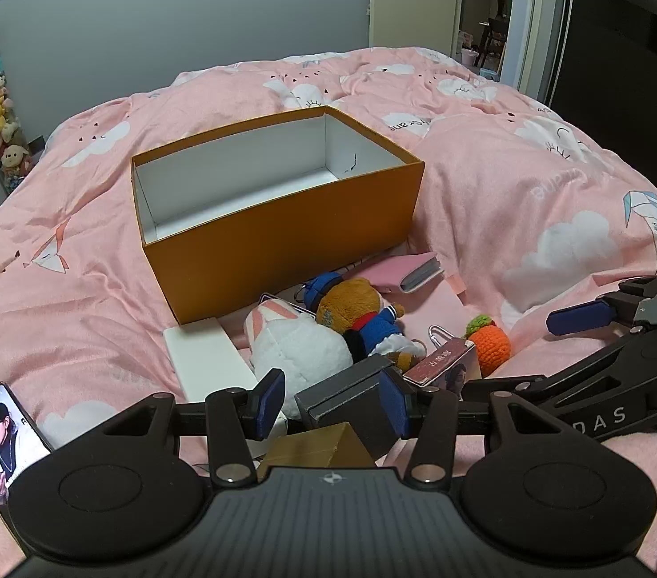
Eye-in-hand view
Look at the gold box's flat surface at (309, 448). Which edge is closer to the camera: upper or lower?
Lower
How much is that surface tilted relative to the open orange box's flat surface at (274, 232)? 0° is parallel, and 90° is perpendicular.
51 degrees
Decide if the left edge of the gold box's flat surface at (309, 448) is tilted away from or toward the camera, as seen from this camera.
Away
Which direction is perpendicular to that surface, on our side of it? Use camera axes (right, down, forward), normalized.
(-0.55, -0.80, -0.23)
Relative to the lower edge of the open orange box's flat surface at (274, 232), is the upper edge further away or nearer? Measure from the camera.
Nearer
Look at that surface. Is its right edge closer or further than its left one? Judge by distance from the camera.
Further
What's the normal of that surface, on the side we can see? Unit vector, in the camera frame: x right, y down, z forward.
(0.47, 0.64, -0.61)
